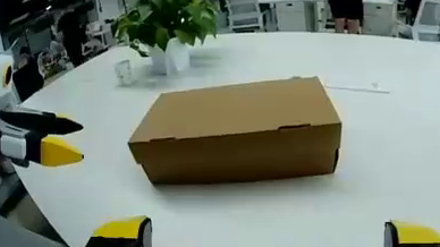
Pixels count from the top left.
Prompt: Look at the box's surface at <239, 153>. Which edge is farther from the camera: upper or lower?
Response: Lower

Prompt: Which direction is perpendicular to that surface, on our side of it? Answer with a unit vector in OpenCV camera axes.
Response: [-0.13, 0.56, -0.82]

